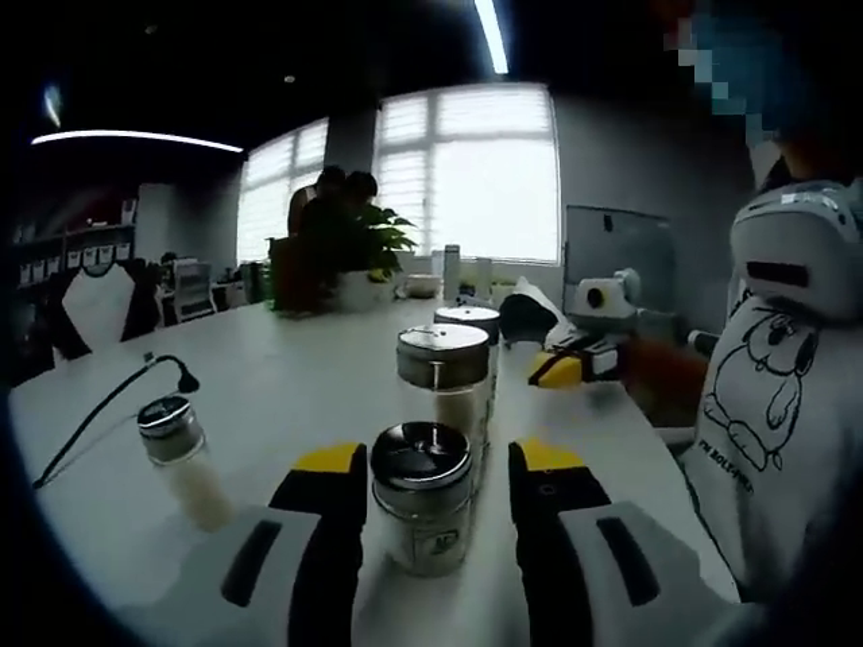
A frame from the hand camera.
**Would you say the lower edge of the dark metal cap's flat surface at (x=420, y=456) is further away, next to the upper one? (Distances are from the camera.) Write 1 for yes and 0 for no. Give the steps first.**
Normal (right, down, forward): [0.07, -0.96, -0.27]
Result: 0

